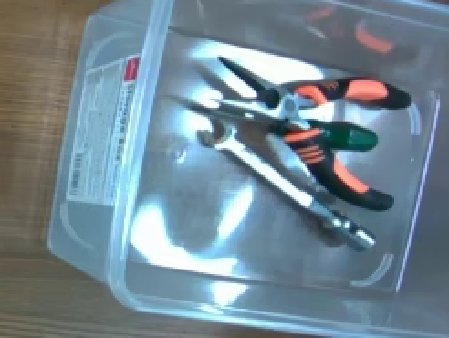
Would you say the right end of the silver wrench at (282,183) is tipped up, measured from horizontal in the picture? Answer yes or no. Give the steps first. Ends: right (370,247); left (205,126)
Result: no
